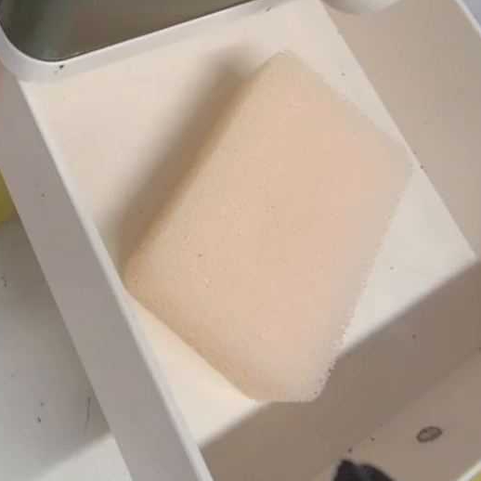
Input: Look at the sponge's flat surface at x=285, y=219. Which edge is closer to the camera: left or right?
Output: left
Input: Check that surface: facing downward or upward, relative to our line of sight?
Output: up
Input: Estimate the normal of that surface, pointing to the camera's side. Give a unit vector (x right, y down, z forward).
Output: [0.47, -0.25, -0.85]
